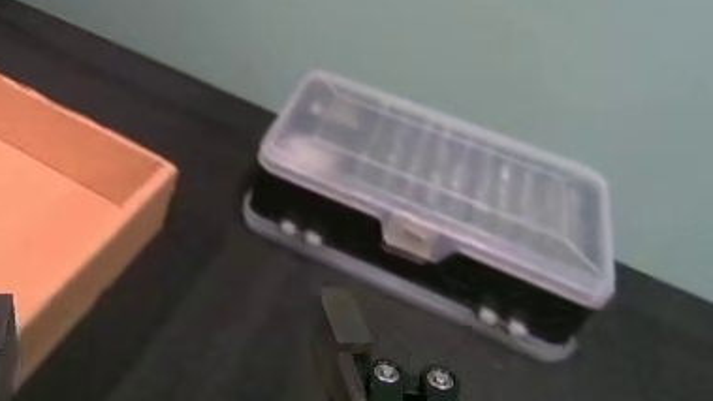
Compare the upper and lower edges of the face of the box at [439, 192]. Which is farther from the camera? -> Upper
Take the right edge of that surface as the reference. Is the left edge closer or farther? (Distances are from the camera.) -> Closer
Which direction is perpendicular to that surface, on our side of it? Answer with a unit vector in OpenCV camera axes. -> x=0.30, y=-0.71, z=-0.64
